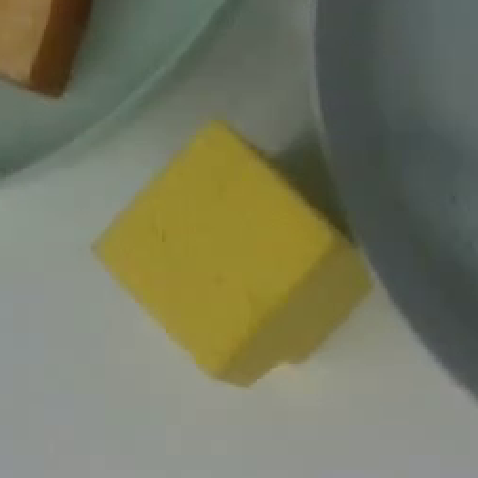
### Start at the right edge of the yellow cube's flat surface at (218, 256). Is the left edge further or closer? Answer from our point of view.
further

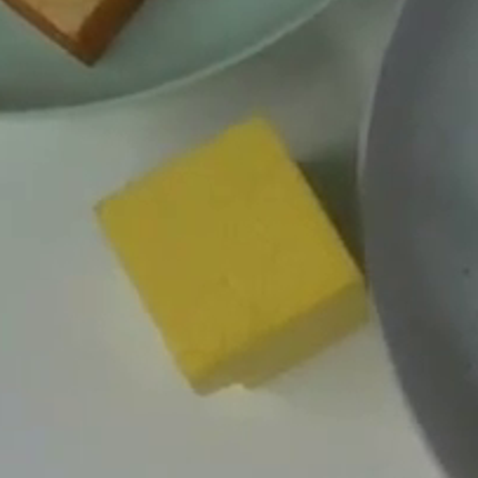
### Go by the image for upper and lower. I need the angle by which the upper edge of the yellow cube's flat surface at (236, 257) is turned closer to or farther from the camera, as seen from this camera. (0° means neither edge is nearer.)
13 deg farther

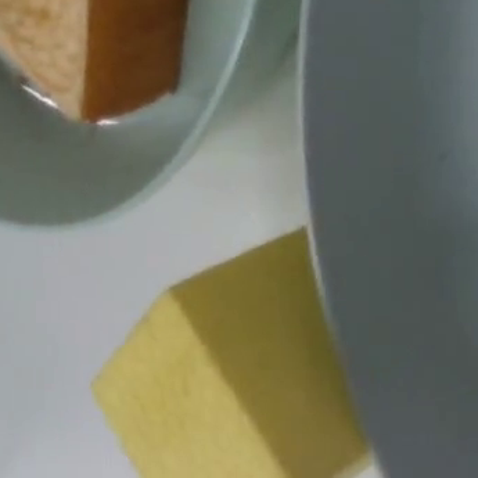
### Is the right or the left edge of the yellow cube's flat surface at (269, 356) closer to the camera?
left

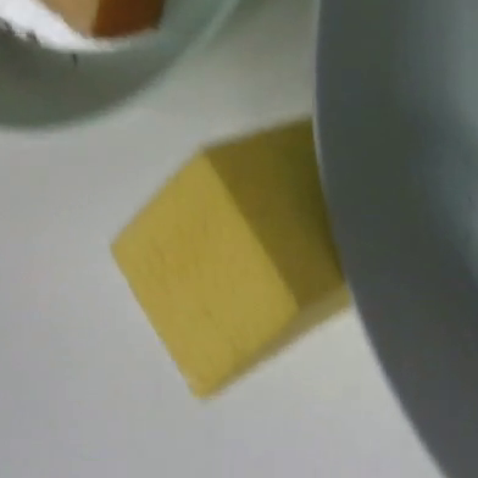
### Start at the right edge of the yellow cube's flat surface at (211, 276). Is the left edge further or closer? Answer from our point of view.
further

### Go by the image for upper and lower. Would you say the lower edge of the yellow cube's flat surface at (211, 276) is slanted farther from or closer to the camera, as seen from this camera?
farther

